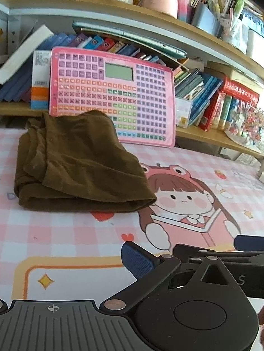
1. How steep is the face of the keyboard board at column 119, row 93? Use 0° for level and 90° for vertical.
63 deg.
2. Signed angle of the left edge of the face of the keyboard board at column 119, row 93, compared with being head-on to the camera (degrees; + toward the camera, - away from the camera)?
23
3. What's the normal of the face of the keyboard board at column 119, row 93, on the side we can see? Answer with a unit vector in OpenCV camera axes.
x=0.43, y=0.14, z=-0.89
